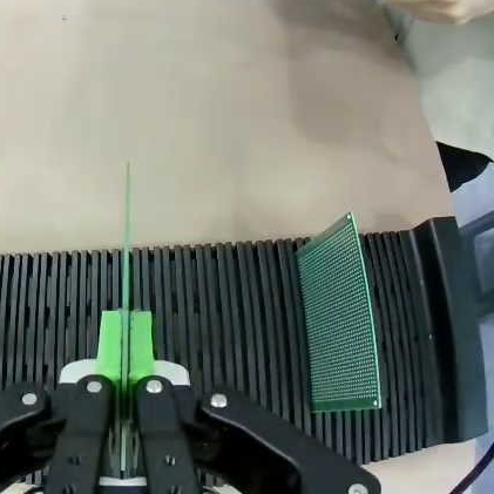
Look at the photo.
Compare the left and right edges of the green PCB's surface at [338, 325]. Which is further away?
left

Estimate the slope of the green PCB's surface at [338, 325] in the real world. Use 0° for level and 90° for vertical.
77°

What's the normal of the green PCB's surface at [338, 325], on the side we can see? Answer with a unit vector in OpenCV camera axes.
[-0.92, -0.02, -0.38]

